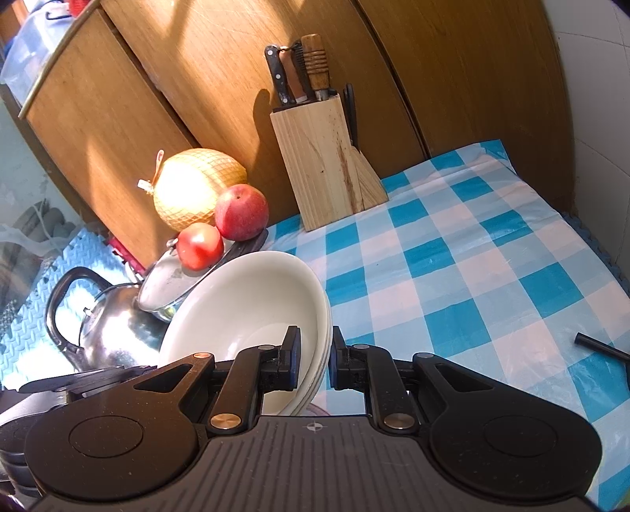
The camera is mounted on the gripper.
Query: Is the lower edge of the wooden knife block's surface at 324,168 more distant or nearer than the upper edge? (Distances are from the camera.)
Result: more distant
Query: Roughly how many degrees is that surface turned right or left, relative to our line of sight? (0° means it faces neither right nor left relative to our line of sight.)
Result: 1 degree left
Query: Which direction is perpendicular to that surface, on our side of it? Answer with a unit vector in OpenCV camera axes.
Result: (-0.04, 0.60, -0.80)
